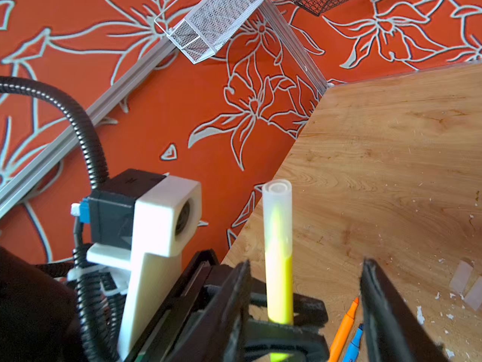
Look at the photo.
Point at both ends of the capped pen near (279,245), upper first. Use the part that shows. (278,179) and (279,326)
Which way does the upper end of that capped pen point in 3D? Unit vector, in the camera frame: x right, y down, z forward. (-0.06, -0.91, -0.40)
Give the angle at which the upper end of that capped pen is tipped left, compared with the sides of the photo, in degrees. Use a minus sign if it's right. 0
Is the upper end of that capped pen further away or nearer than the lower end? Nearer
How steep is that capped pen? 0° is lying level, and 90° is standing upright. 47°
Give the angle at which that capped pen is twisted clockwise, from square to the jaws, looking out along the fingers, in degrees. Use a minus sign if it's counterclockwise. 1
